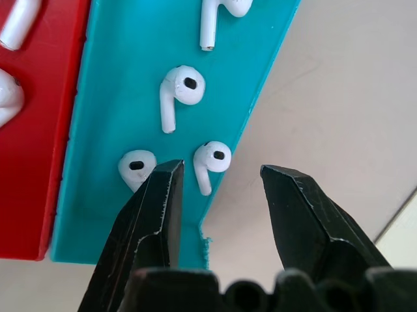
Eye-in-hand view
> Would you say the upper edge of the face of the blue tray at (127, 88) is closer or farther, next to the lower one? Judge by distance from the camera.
Closer.
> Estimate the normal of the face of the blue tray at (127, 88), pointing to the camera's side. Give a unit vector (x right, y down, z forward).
[0.35, 0.44, -0.83]
